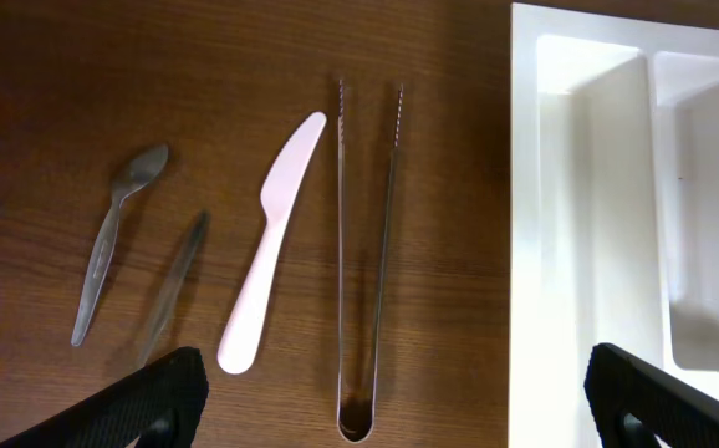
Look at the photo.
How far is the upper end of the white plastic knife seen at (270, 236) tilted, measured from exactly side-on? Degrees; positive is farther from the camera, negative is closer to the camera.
7
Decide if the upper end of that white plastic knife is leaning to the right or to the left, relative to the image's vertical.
Right
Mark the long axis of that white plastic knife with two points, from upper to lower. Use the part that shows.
(308, 108) and (231, 373)
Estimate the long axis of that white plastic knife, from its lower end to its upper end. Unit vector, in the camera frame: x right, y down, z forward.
[0.23, -0.95, 0.20]
